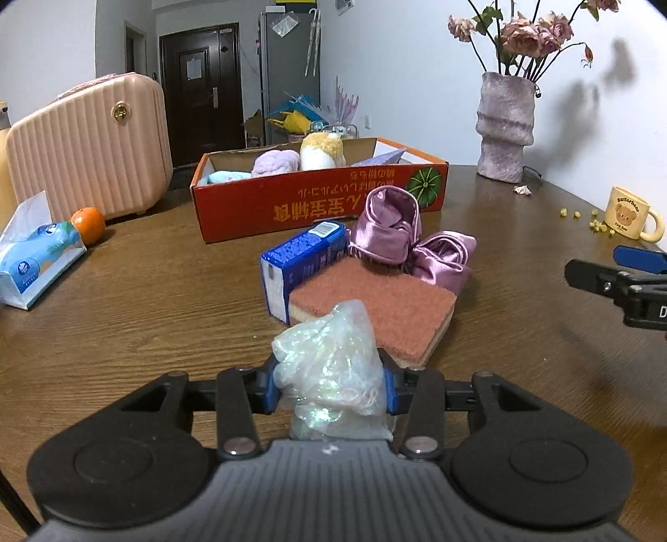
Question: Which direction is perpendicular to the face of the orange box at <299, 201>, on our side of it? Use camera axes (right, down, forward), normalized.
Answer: (0.31, 0.55, -0.78)

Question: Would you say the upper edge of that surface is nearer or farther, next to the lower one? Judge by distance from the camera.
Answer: nearer

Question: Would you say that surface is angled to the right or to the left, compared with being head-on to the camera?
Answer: to the right

